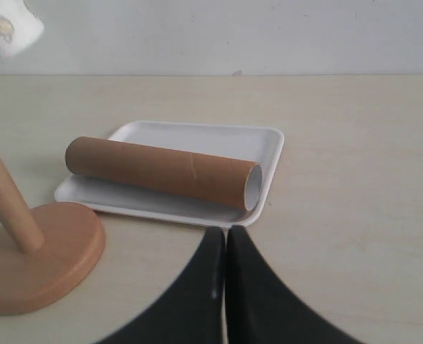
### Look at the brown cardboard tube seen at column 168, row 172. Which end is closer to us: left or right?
The right end

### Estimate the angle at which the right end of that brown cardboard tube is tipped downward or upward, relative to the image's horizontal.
Downward by 11 deg

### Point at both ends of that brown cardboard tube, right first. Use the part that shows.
column 260, row 189 and column 65, row 152

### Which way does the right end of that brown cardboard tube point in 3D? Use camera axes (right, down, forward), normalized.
[0.86, 0.16, -0.48]

